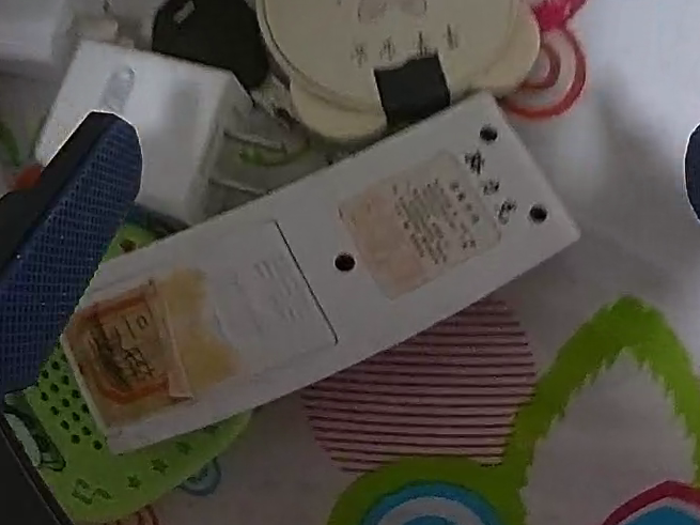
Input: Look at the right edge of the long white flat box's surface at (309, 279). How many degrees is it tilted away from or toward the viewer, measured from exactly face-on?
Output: 4° toward the viewer.
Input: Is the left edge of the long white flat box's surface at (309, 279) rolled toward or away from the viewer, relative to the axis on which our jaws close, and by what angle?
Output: 4° toward the viewer.
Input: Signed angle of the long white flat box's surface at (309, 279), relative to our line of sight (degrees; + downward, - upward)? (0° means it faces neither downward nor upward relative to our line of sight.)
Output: -5
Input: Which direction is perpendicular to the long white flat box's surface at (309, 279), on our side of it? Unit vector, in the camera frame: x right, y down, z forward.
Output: (-0.01, -0.11, -0.99)
